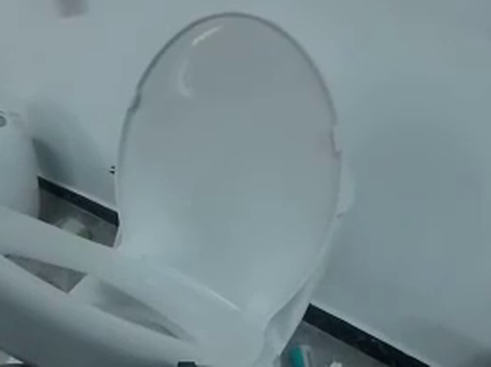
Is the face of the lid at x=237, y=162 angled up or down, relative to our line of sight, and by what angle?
down by 12 degrees
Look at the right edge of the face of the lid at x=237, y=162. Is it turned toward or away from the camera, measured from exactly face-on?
toward the camera
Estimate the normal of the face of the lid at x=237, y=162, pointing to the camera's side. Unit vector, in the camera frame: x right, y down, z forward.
(-0.32, 0.26, -0.91)
